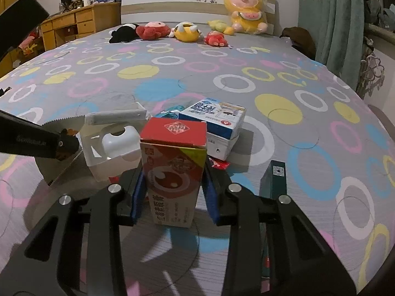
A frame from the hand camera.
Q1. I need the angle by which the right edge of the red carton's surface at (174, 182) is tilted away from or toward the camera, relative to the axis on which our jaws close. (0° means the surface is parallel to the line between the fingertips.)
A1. 7° toward the camera

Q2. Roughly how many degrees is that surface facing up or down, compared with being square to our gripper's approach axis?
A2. 15° down

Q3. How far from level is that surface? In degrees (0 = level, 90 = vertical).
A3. 85°

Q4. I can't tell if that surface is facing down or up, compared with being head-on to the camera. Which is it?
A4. down

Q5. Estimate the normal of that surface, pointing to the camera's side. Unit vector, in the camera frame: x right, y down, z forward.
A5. (-0.02, 0.65, -0.76)

